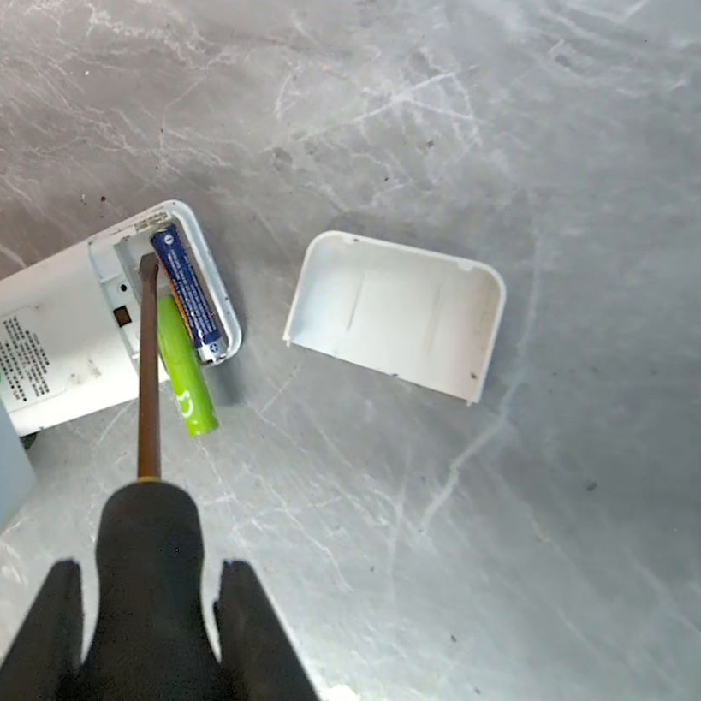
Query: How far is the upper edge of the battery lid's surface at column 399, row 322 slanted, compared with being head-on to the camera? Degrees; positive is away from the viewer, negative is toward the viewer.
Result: -1
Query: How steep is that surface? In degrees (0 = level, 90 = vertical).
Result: 6°
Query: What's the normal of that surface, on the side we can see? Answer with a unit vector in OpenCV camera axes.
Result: [-0.18, 0.06, -0.98]
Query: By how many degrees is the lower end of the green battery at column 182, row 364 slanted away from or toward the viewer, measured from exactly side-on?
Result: 8° away
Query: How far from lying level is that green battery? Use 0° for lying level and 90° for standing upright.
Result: 16°
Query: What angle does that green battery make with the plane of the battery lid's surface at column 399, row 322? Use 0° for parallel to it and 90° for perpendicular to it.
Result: 10°
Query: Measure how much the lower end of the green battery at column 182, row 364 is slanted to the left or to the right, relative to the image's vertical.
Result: 16° right
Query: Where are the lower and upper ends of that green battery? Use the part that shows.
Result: column 202, row 434 and column 163, row 295
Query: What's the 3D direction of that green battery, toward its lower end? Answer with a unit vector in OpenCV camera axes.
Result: [0.26, 0.95, 0.19]
